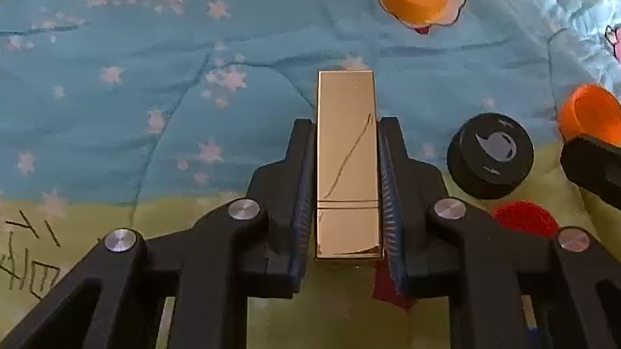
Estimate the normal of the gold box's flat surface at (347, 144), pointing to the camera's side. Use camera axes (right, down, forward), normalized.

[-0.05, -0.36, -0.93]

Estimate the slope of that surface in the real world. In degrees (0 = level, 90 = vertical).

7 degrees.

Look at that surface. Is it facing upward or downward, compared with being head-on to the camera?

Up.

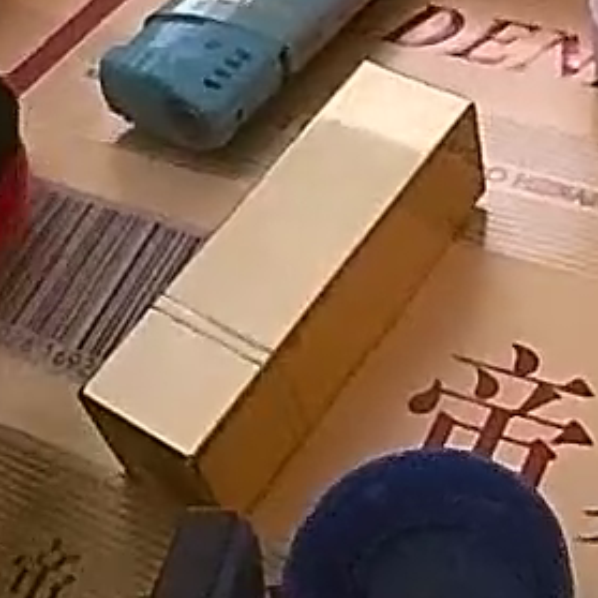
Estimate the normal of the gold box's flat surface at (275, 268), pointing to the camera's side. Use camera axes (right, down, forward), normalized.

[-0.16, -0.56, -0.81]

